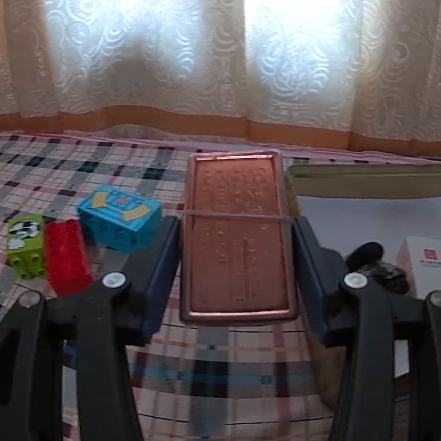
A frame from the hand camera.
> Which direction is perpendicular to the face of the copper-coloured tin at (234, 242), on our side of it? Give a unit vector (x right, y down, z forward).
[-0.05, -0.45, -0.89]
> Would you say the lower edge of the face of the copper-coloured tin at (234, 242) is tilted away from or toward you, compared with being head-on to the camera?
toward
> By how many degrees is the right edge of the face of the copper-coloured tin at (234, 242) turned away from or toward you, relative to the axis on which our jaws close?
toward by 1 degree
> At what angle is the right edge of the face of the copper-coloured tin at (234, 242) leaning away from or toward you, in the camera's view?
toward by 1 degree
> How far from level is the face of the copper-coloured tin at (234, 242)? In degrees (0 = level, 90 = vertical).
21 degrees
